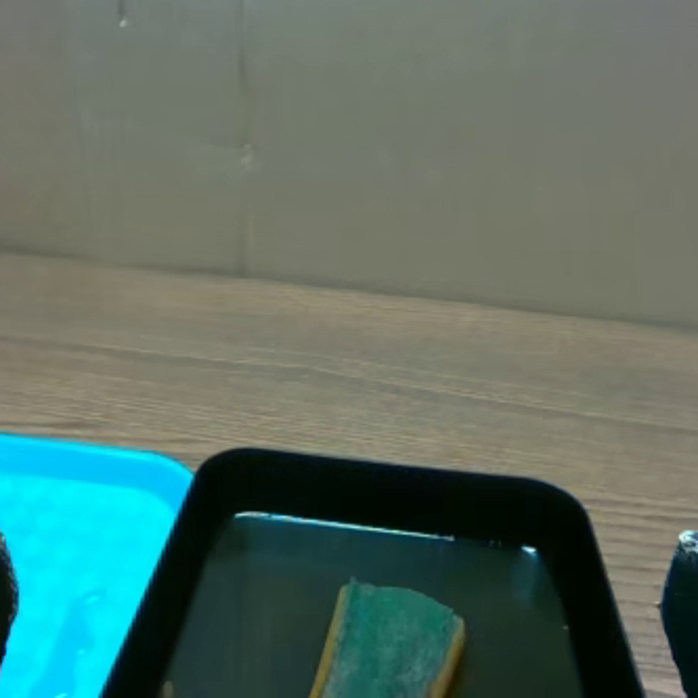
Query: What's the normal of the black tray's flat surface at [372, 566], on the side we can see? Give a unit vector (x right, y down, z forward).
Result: x=0.07, y=-0.87, z=-0.48
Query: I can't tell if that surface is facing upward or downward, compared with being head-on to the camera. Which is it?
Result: upward
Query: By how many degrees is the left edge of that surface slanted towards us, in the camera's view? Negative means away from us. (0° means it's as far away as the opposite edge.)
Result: 7
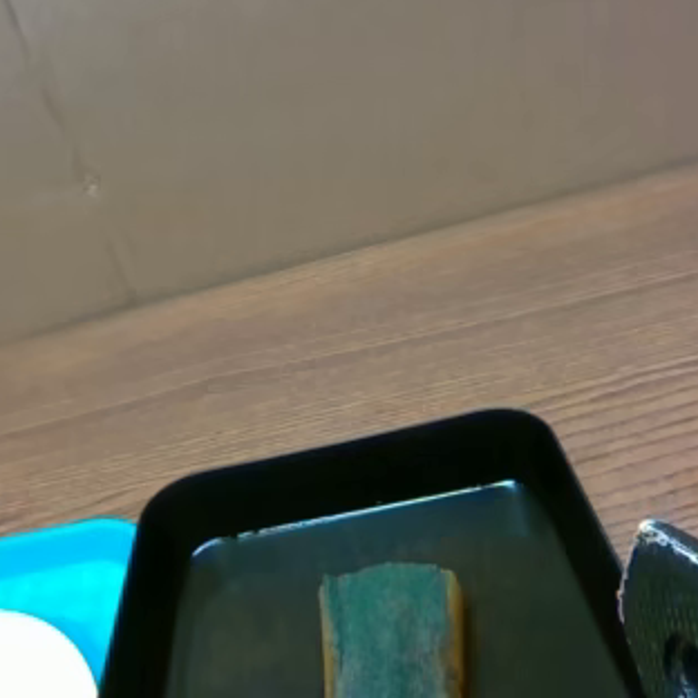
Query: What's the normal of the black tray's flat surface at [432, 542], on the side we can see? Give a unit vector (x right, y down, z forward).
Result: x=-0.21, y=-0.84, z=-0.50
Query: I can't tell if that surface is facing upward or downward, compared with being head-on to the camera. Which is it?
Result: upward
